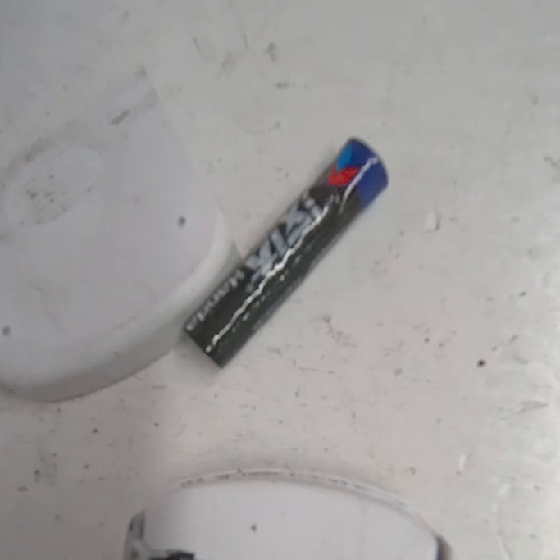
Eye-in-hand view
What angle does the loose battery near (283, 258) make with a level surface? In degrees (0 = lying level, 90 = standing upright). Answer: 5 degrees.
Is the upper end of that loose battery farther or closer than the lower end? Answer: Farther.
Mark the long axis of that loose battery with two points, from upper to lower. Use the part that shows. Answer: (377, 154) and (200, 350)
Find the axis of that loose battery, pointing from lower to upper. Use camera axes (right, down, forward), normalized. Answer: (0.68, -0.69, 0.25)
